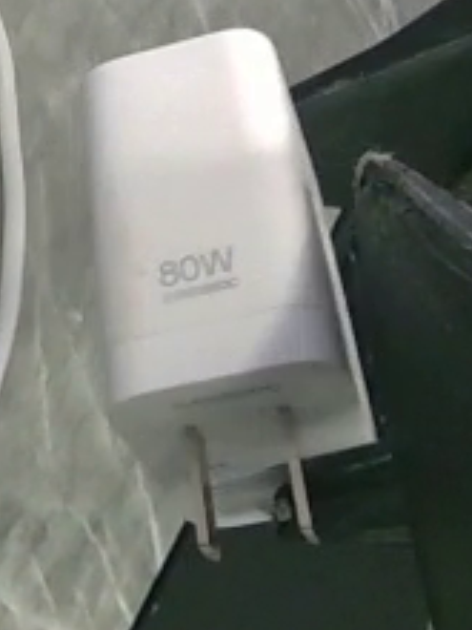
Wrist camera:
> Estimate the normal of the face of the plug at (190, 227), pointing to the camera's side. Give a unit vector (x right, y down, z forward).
[-0.20, -0.41, -0.89]
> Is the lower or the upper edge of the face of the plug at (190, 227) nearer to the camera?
lower
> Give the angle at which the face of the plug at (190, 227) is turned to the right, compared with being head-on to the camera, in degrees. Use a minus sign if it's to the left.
-15
